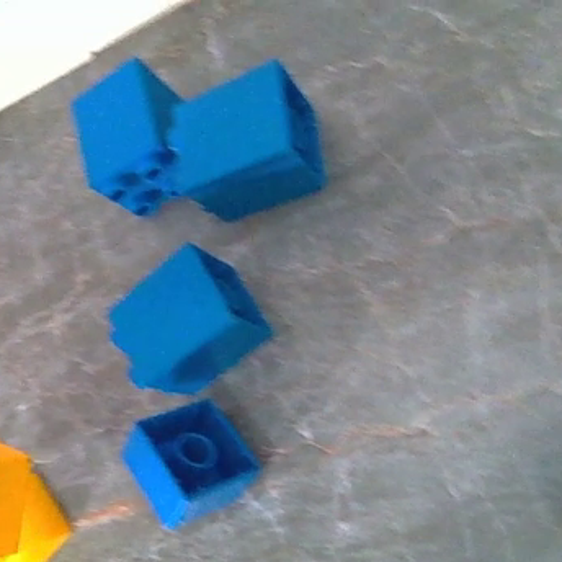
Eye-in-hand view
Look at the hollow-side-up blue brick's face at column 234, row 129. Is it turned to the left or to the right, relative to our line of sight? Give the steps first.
Normal (right, down, forward): x=-0.39, y=-0.26, z=-0.88
Result: To the left.
